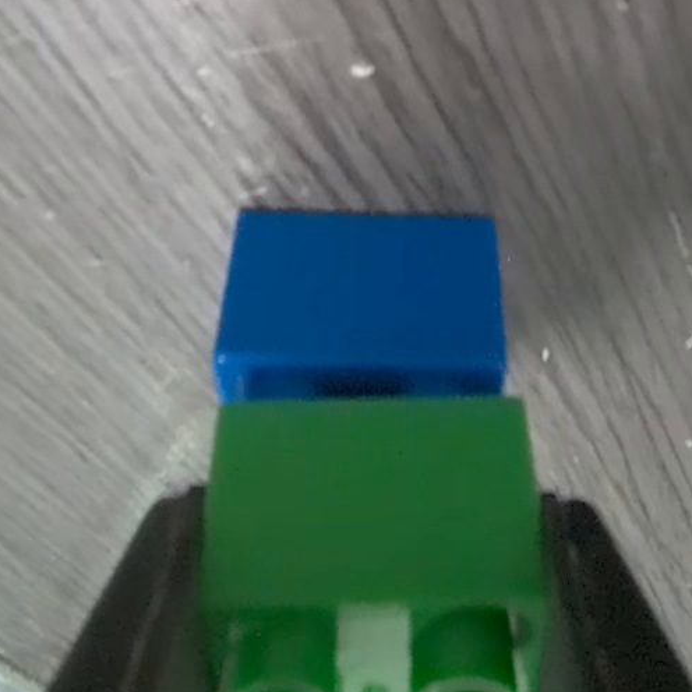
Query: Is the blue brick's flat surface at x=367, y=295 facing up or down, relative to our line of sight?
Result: up
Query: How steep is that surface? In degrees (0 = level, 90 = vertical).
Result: 85 degrees
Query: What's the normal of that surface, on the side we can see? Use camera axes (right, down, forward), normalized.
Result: (-0.01, -0.47, -0.88)
